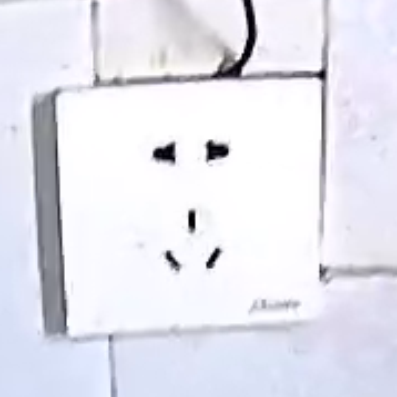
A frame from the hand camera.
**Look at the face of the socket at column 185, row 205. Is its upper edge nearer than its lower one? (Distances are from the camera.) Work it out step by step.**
Normal (right, down, forward): [0.11, 0.24, -0.96]
Result: Yep.

